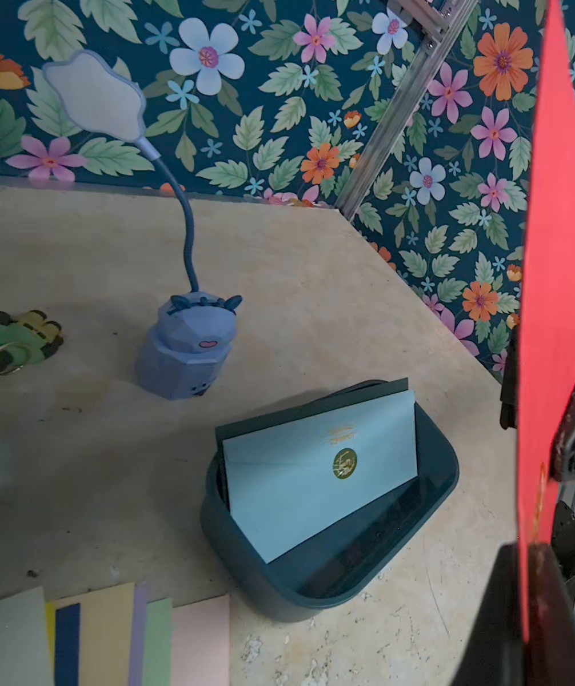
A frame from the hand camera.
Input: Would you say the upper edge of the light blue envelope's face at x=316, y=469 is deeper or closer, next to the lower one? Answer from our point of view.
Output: Closer
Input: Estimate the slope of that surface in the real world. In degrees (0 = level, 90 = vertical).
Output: 48°
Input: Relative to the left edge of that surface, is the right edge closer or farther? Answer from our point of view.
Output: Farther
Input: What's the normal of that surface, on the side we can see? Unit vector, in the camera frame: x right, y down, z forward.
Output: x=0.56, y=0.08, z=-0.82
